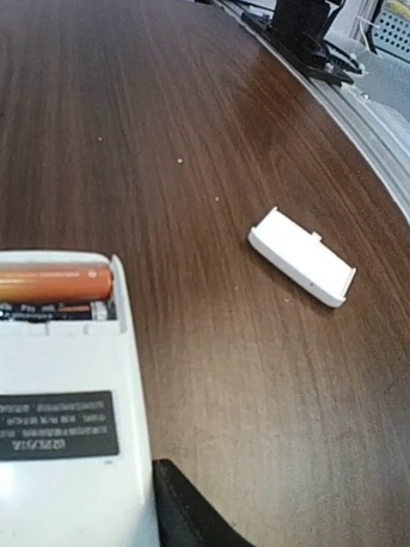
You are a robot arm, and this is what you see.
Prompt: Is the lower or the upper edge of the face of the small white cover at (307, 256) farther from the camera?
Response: The upper edge.

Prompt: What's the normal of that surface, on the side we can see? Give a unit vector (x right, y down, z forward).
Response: [0.36, -0.65, -0.67]

